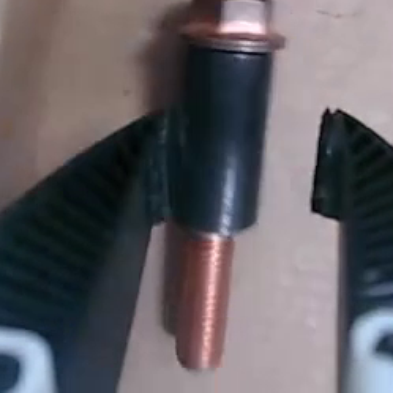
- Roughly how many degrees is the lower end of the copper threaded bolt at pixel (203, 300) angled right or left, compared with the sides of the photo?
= left by 5°
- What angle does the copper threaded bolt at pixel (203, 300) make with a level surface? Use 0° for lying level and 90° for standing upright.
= 21°
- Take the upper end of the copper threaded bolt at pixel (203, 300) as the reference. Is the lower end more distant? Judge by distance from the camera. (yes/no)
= yes
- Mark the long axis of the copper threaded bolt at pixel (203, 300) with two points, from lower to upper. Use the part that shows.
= (197, 370) and (208, 235)
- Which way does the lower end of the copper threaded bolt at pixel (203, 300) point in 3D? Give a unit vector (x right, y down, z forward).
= (-0.05, 0.79, 0.61)
